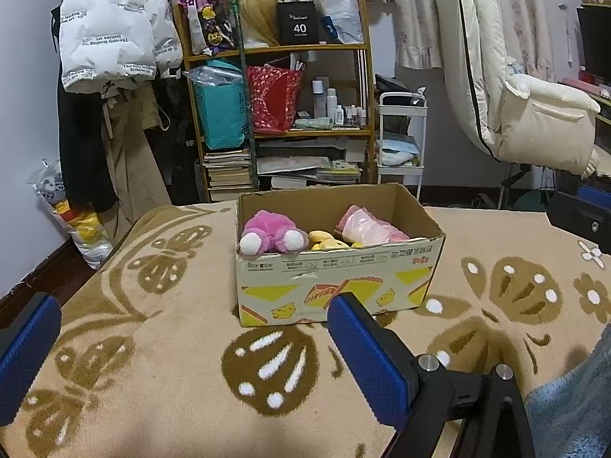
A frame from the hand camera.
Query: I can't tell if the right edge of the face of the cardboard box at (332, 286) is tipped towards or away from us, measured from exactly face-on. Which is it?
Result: Away
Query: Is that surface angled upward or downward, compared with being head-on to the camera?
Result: Down
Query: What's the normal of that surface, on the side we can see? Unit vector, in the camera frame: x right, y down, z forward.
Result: [0.18, 0.55, -0.81]
